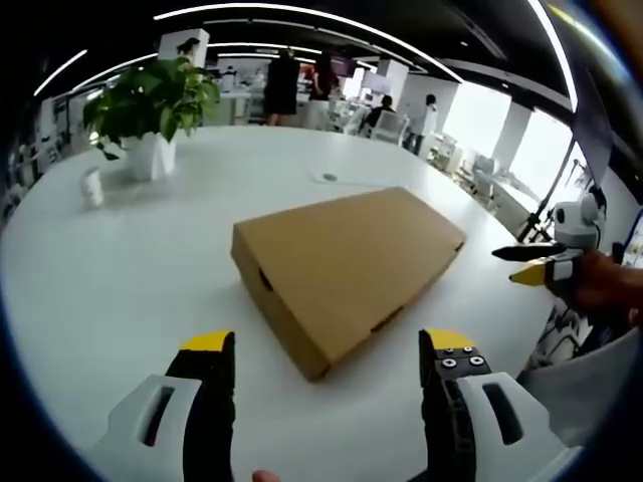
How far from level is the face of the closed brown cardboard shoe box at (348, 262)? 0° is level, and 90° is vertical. 1 deg
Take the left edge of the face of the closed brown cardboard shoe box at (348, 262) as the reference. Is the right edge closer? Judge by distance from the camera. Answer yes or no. no
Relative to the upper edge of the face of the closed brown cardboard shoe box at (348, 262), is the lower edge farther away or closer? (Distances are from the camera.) closer
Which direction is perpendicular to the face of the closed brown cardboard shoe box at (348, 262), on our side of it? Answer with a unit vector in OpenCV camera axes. (0.19, -0.73, -0.65)
